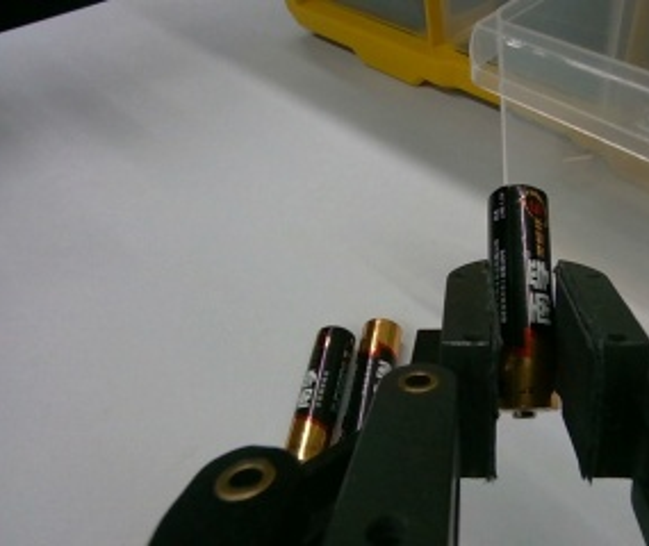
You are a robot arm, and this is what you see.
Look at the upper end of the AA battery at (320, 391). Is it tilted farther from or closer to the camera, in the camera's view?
farther
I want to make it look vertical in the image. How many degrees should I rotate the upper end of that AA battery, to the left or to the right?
turn it left by 15 degrees
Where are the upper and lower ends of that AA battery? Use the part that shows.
(337, 327) and (302, 460)
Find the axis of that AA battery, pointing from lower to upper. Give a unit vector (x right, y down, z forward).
[0.23, -0.79, 0.57]
